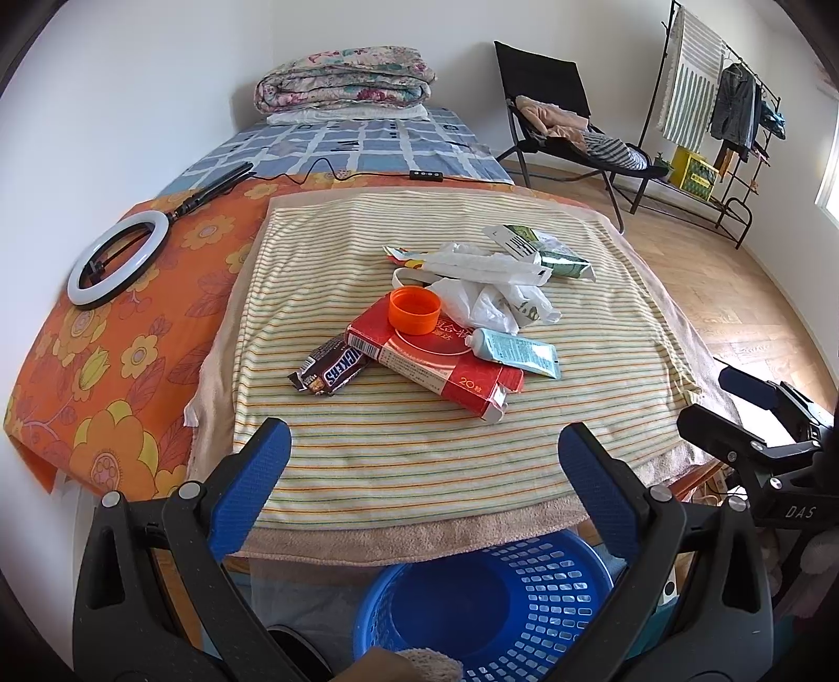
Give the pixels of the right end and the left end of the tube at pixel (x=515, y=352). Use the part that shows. (x=564, y=365) and (x=466, y=338)
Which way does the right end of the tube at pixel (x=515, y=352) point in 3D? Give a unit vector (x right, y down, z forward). [0.90, 0.23, 0.37]
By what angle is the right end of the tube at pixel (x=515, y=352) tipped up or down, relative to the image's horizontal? 16° down
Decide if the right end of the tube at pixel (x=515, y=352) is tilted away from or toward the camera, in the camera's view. away
